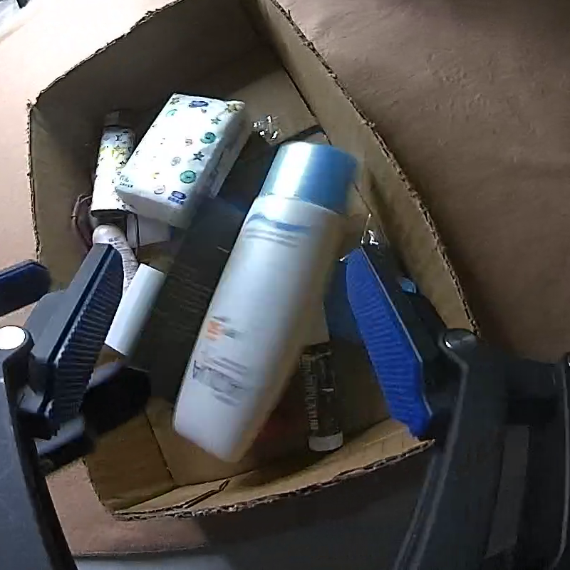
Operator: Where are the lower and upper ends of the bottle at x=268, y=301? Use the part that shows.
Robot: x=206, y=453 and x=322, y=143
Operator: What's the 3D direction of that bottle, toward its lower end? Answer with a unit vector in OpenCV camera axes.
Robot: [-0.33, 0.94, -0.10]
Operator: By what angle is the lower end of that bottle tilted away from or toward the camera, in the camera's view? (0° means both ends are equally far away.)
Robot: toward by 4 deg
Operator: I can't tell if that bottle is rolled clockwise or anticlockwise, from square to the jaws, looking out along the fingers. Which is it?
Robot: clockwise
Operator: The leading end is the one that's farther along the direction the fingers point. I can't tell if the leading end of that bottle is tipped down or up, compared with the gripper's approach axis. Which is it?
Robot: up
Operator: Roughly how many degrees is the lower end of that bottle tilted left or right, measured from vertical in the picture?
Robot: left by 21 deg
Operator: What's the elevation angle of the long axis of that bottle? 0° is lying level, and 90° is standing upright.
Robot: 1 deg
